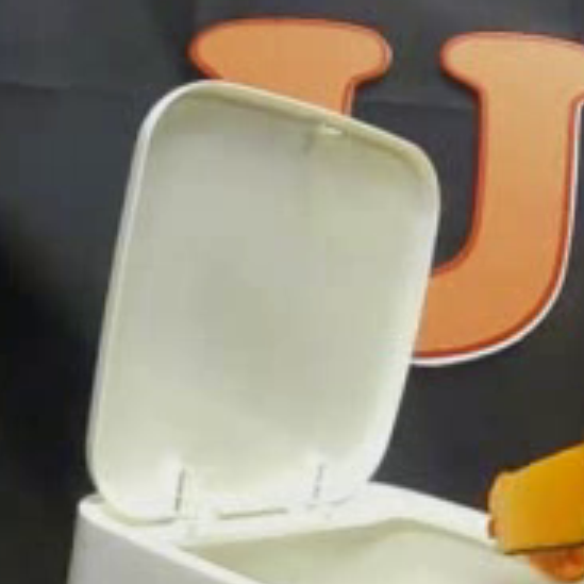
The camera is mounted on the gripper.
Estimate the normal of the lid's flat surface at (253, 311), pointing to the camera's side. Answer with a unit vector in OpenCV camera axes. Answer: [0.75, 0.14, -0.65]
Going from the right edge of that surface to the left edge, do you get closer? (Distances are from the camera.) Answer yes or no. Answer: Yes.
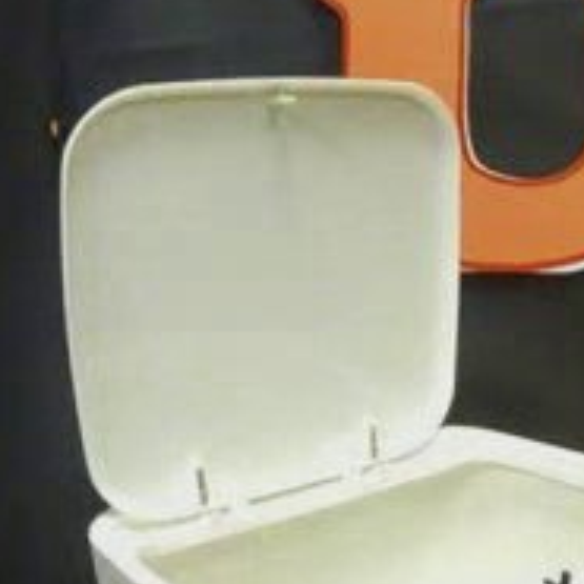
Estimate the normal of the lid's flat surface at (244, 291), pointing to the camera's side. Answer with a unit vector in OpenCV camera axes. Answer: [0.53, 0.11, -0.84]
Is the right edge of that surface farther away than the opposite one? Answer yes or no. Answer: Yes.
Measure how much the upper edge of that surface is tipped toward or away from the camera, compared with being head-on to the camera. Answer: 7 degrees toward the camera.
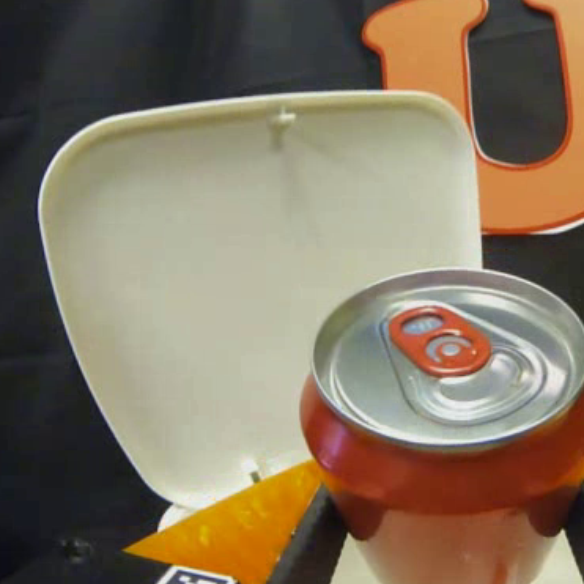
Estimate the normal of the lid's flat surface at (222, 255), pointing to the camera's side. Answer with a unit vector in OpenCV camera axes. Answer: [0.37, 0.26, -0.89]
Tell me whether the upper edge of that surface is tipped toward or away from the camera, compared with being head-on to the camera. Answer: Toward the camera.
